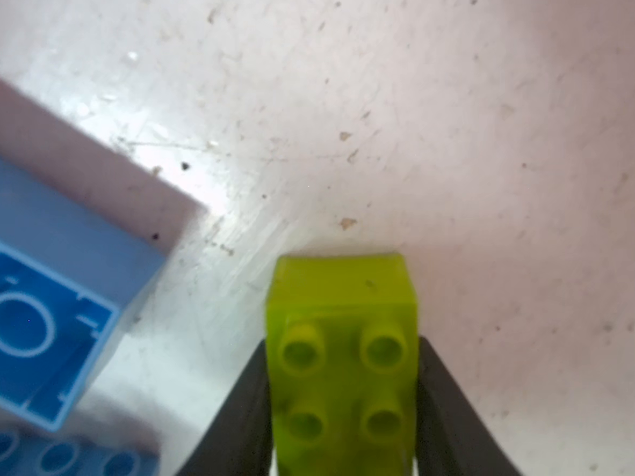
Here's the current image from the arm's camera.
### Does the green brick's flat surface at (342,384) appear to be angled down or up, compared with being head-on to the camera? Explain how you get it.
Normal (right, down, forward): x=-0.05, y=0.37, z=-0.93
Result: Down.

